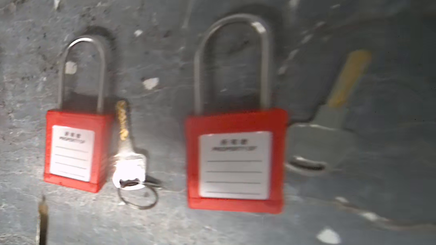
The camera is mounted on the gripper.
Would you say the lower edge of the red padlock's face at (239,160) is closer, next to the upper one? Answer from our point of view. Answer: No
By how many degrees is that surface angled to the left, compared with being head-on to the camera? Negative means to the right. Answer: -7
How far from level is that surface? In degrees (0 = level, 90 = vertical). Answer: 1°
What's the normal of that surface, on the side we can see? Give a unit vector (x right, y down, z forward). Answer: x=0.07, y=0.11, z=-0.99
